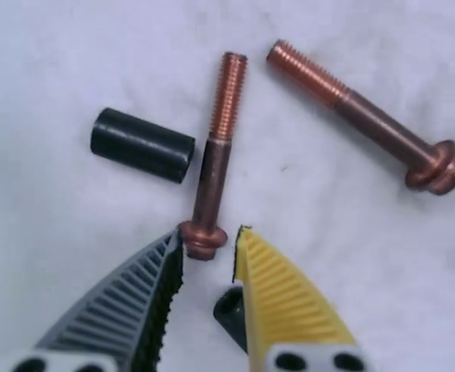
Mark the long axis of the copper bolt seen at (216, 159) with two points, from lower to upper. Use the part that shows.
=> (197, 259) and (237, 53)
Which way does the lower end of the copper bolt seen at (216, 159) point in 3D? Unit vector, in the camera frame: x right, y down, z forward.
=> [-0.19, 0.95, 0.24]
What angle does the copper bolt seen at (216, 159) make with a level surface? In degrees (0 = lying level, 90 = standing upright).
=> 5 degrees.
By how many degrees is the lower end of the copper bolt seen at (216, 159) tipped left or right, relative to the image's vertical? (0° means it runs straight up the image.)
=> 11 degrees left.
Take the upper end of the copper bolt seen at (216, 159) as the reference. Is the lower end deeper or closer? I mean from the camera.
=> Deeper.
